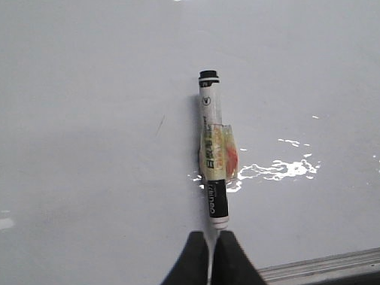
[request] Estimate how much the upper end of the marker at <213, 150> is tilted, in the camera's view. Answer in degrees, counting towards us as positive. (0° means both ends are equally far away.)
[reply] 4
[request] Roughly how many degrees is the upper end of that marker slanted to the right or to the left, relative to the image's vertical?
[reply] 4° to the left.
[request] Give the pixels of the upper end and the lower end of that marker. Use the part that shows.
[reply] <207, 70> and <220, 229>
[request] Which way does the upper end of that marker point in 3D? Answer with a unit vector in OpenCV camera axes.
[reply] [-0.08, -1.00, -0.04]
